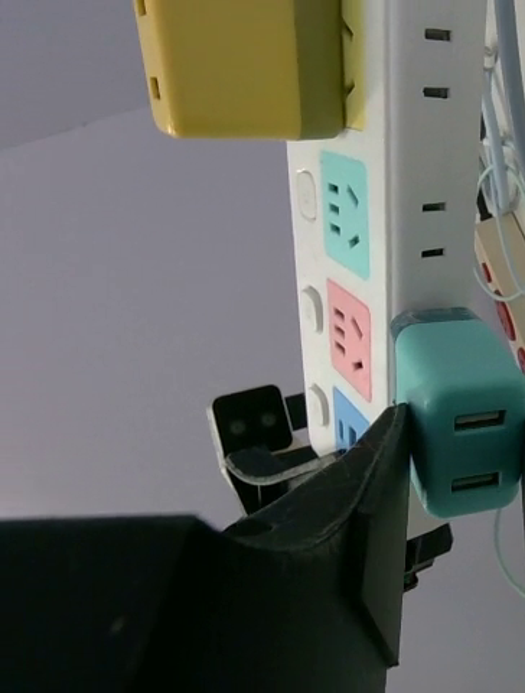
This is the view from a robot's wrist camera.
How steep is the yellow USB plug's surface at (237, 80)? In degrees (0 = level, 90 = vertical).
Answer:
77 degrees
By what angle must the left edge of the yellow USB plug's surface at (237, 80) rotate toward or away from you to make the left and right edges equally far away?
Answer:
turn it away from me by 9 degrees
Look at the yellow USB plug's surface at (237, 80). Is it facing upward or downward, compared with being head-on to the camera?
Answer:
down
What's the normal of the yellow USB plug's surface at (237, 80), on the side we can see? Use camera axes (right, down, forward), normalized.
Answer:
[0.21, 0.54, -0.82]
